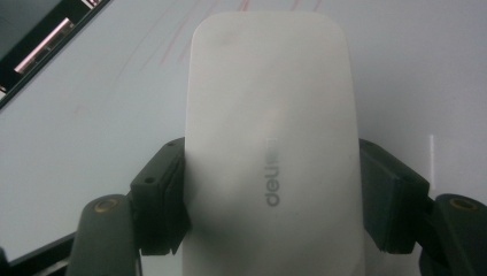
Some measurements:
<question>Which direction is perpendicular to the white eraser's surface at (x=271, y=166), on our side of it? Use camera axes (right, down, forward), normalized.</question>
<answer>x=-0.02, y=-0.16, z=-0.99</answer>
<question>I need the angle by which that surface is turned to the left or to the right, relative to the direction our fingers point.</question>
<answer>left by 1 degree</answer>
